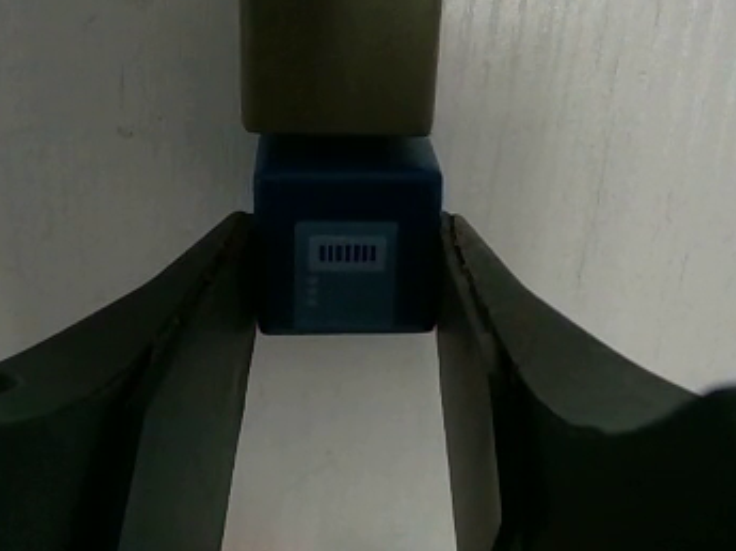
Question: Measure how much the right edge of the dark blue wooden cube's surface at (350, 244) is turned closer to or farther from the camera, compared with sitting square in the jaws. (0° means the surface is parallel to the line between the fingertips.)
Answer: farther by 6°

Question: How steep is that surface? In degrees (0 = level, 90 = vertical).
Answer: 4°

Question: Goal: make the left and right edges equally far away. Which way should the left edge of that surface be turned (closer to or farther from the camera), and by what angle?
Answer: turn it farther from the camera by 5°

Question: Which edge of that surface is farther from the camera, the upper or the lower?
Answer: lower

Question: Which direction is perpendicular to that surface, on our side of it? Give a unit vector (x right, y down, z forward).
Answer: (0.09, 0.41, -0.91)

